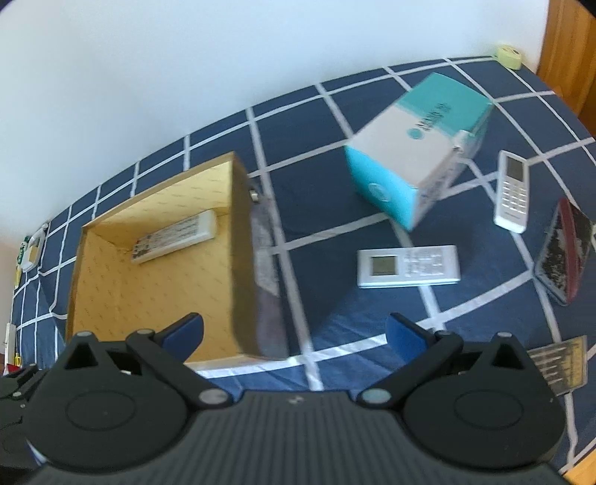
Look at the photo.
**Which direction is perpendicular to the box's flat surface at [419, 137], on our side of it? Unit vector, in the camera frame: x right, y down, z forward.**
[-0.24, -0.37, -0.90]

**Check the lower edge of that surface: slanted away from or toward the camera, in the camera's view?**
Toward.

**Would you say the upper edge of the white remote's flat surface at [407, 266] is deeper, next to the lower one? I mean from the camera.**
Yes.

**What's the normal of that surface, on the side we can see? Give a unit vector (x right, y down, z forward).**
[-0.29, -0.40, -0.87]

